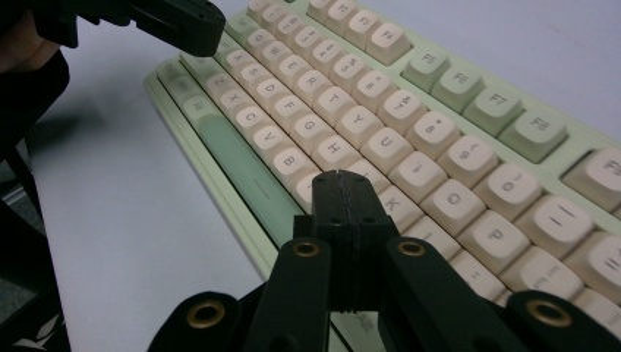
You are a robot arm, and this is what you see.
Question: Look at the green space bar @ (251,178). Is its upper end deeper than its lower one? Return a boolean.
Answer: true

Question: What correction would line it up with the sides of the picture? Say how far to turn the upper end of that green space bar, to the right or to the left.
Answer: turn it right by 38 degrees

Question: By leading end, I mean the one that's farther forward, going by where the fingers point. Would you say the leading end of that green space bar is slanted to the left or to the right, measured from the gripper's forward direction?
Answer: left

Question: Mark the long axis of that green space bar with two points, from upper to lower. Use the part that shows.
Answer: (205,119) and (295,234)

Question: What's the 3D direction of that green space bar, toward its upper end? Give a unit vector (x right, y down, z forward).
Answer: (-0.59, -0.63, 0.51)

